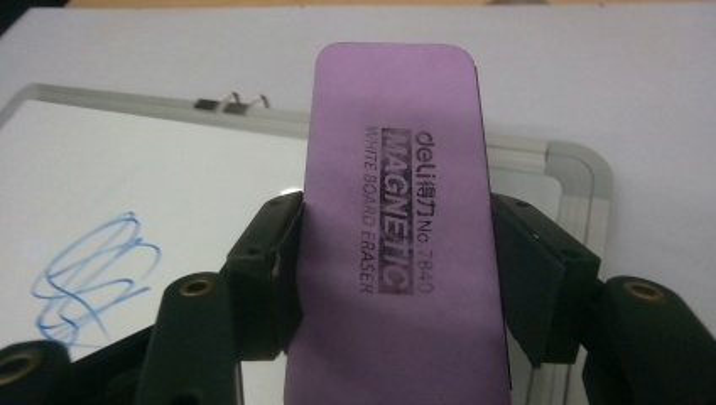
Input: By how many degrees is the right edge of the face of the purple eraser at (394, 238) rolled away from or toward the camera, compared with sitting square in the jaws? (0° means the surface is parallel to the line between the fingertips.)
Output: Toward by 3 degrees.
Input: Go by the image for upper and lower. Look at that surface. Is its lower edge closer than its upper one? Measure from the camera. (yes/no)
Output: Yes.
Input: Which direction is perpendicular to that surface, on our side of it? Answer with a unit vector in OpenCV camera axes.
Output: (-0.05, -0.30, -0.95)
